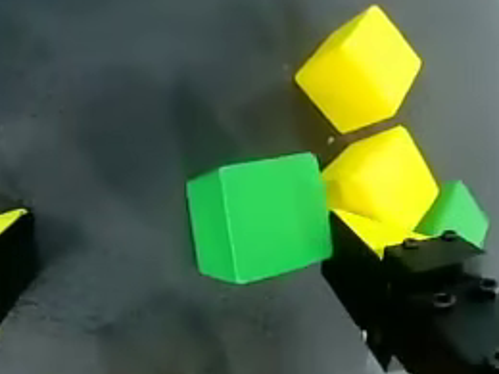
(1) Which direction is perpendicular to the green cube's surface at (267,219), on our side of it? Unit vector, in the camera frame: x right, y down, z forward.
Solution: (0.44, -0.07, -0.89)
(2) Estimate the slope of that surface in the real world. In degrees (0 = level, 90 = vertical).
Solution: 2 deg
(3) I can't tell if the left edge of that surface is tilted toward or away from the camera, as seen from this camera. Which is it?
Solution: Toward
